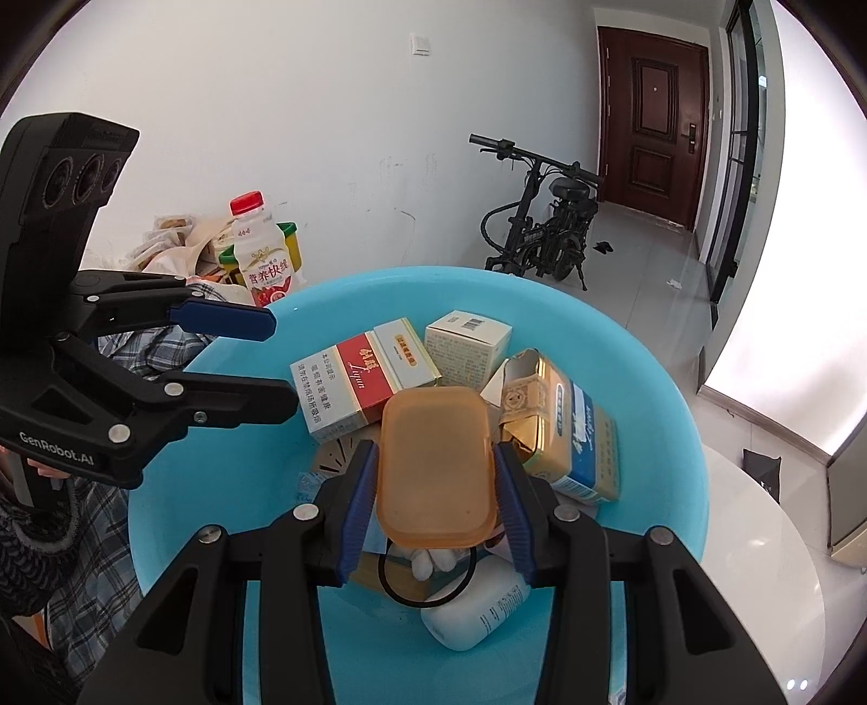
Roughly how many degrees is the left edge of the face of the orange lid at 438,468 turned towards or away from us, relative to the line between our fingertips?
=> 5° away.
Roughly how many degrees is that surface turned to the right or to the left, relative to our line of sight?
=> 4° left.
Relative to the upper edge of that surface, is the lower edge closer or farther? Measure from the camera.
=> Closer.
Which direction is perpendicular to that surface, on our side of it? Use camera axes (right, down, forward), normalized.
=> (-0.08, -0.61, -0.79)
